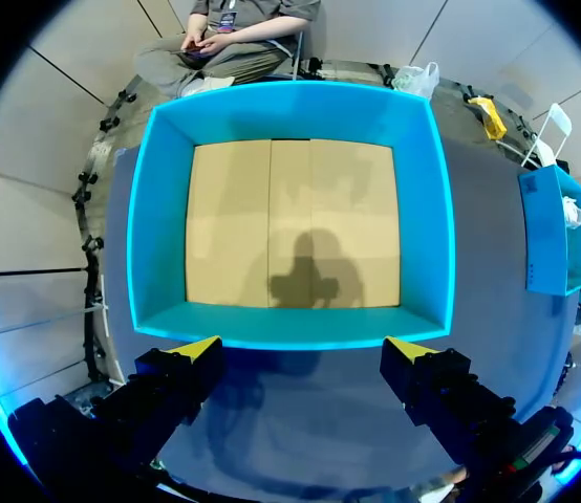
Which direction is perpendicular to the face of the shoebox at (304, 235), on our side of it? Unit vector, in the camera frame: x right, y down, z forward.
(-0.05, -0.02, -1.00)
